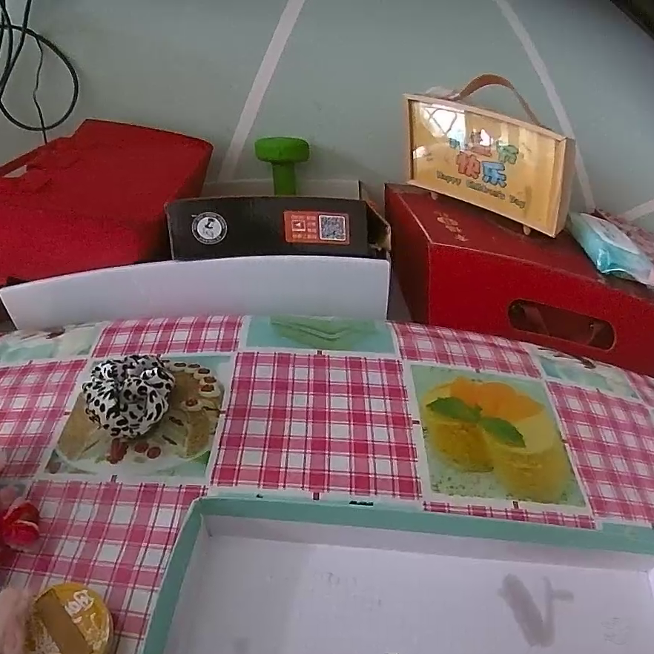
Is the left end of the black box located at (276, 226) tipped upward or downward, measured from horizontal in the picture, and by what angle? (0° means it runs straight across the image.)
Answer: upward by 1 degree
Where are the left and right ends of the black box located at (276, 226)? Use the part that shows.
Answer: (167, 230) and (386, 233)
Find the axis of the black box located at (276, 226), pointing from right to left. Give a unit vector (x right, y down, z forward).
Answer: [-0.99, -0.02, -0.15]
